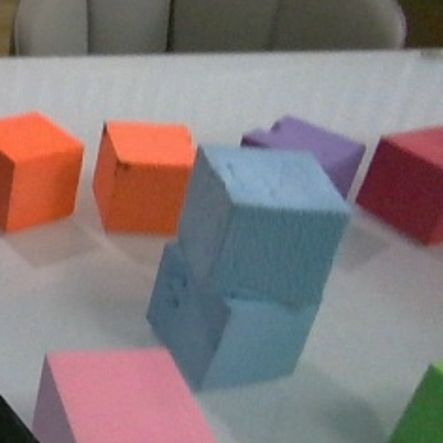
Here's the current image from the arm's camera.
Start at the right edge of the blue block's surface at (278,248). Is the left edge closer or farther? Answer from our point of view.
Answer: Closer.
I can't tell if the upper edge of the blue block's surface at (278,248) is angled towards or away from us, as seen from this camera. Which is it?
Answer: Towards us.
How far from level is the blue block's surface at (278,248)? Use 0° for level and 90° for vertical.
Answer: 89 degrees.
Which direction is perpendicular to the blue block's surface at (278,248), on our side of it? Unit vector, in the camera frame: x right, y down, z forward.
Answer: x=0.22, y=0.56, z=-0.80
